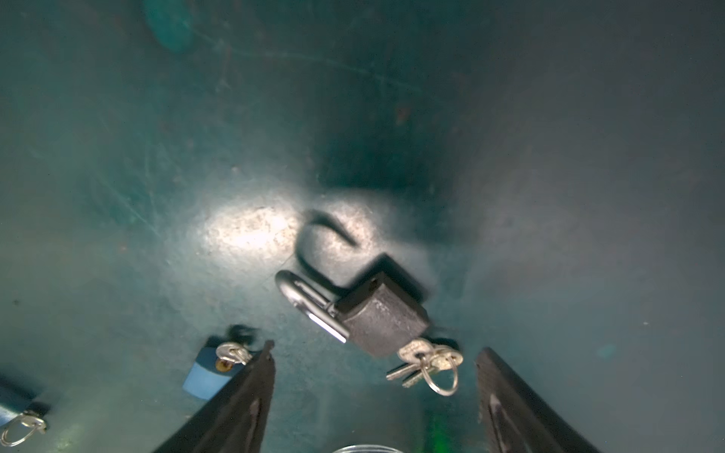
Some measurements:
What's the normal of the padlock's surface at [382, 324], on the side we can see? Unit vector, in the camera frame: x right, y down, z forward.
x=-0.03, y=0.51, z=-0.86
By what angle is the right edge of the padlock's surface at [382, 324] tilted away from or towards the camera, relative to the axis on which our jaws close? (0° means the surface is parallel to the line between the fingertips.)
0°
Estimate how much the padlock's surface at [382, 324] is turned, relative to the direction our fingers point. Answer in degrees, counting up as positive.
-2
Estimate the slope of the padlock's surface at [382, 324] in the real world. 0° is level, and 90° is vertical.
1°
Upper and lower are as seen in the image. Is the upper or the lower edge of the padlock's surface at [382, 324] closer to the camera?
upper
